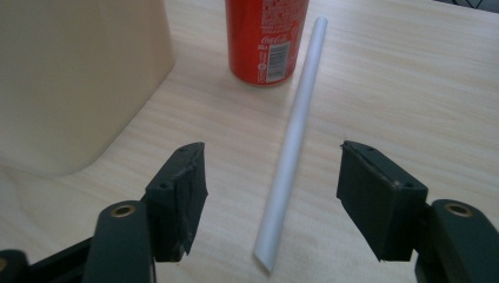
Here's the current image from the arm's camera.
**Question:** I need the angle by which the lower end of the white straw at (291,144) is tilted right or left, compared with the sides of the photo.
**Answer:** 13° left

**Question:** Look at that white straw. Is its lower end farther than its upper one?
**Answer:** no

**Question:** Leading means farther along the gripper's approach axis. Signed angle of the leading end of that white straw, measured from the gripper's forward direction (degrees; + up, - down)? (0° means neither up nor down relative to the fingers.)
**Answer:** 40

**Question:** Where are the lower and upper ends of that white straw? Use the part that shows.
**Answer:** (261,269) and (321,16)

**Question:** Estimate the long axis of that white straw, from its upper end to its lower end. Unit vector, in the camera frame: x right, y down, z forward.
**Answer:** x=-0.28, y=0.81, z=-0.52

